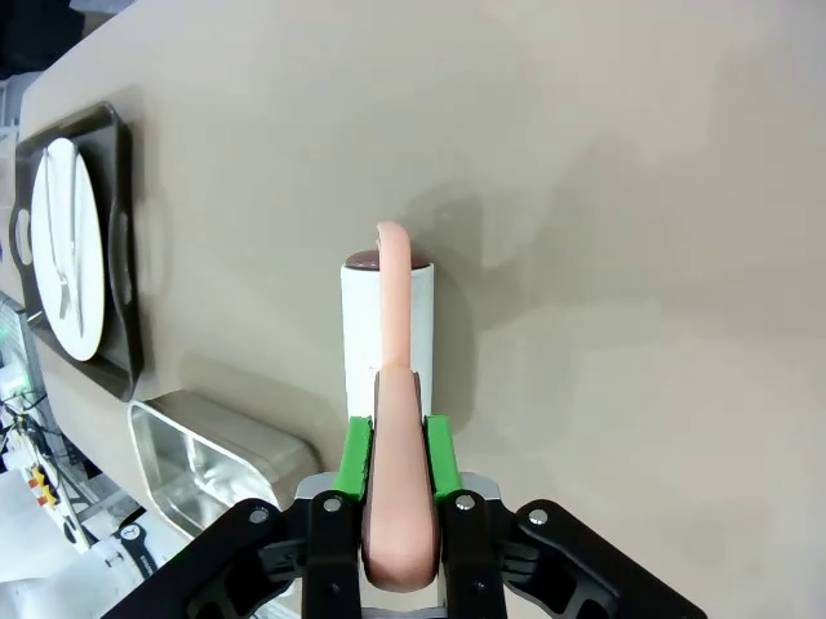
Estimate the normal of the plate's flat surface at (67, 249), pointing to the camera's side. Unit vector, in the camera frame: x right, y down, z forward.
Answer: (-0.48, 0.26, -0.84)
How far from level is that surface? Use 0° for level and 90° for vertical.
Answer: 2 degrees
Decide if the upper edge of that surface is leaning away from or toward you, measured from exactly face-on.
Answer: toward
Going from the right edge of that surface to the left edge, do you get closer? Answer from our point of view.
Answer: no
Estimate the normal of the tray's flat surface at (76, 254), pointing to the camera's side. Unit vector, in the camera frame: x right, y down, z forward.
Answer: (-0.48, 0.25, -0.84)
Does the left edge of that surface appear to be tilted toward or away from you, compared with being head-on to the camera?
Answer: away
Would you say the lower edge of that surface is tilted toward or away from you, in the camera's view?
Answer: away
